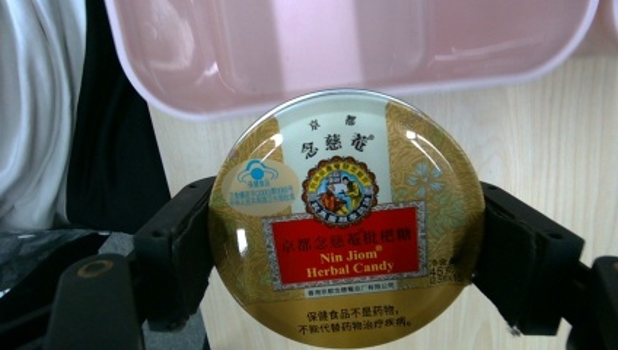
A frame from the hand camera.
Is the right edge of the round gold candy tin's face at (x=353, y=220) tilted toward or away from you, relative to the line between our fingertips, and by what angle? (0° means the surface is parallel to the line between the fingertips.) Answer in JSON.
{"direction": "toward", "degrees": 1}
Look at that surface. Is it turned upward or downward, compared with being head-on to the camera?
Down
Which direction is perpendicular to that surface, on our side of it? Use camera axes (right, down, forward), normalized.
(-0.01, 0.24, -0.97)
